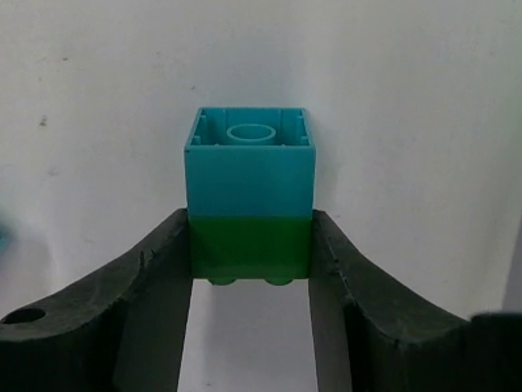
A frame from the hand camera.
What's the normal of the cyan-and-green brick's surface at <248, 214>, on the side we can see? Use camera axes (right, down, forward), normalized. (0.00, 0.44, -0.90)
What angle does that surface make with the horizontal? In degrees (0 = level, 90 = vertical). 1°.
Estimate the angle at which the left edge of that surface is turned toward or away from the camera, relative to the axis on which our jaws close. 2° toward the camera.
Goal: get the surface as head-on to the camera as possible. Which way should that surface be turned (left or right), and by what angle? Turn it 1° right.
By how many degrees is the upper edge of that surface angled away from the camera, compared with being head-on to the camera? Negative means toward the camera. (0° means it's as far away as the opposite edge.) -28
